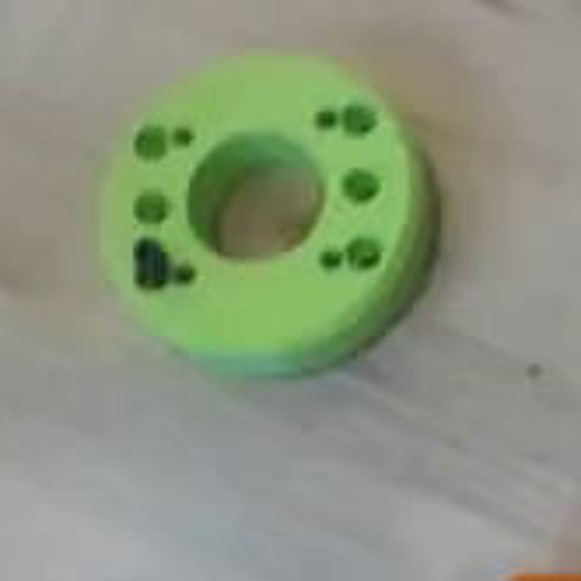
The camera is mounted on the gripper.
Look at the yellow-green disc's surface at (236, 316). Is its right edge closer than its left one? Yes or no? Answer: Yes
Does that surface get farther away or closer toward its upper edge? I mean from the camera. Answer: Farther away
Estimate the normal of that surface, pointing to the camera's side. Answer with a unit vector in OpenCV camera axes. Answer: [-0.28, -0.40, -0.87]
